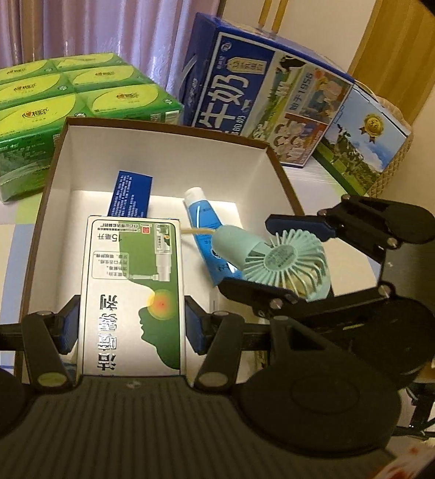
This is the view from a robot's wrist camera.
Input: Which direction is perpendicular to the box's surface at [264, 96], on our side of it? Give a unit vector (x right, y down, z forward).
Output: x=0.27, y=0.85, z=-0.46
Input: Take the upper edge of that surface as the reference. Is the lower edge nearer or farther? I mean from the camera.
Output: Farther
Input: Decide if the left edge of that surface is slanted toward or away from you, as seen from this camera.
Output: Toward
